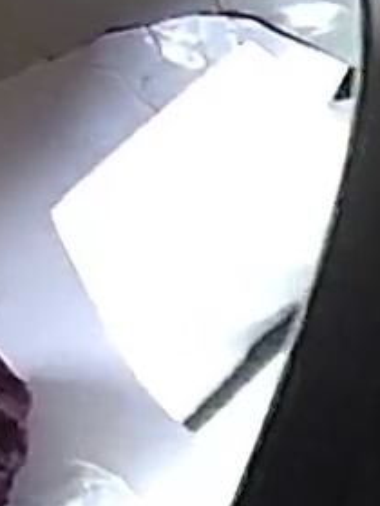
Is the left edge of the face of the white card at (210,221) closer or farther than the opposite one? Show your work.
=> Normal (right, down, forward): (-0.47, -0.52, -0.72)
Result: Farther
